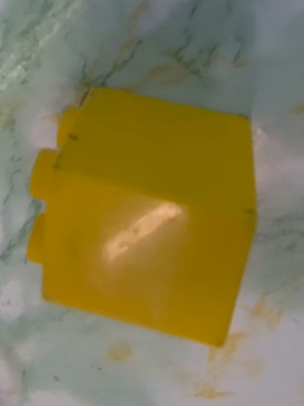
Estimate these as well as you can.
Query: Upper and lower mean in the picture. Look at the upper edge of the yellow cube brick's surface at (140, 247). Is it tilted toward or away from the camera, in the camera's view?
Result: toward
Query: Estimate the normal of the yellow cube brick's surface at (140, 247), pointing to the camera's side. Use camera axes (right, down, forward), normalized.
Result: x=-0.14, y=0.62, z=-0.77
